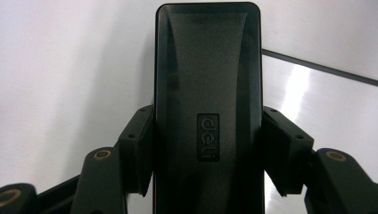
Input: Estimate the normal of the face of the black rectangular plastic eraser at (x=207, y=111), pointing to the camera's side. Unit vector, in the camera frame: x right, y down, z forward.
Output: x=-0.03, y=-0.06, z=-1.00
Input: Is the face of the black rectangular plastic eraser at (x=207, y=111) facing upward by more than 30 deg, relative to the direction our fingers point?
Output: no
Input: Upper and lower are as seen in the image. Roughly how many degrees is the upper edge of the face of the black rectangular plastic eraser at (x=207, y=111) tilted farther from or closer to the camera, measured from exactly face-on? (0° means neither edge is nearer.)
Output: farther from the camera by 2 deg
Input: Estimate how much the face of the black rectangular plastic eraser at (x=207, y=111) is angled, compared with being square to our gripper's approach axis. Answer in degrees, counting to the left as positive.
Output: 2
